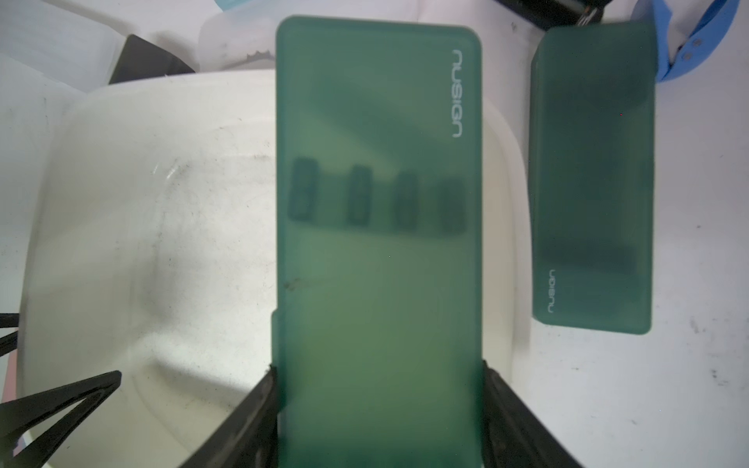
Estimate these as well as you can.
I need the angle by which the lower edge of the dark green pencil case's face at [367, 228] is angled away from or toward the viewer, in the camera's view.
4° toward the viewer
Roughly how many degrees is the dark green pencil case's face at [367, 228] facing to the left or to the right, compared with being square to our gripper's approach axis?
3° to the right
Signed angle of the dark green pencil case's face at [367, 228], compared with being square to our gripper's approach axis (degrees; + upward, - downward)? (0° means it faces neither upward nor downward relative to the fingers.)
29
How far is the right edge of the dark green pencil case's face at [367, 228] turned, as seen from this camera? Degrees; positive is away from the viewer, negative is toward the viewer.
1
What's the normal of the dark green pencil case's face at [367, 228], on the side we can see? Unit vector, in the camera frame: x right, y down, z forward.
(0.04, -0.05, -1.00)
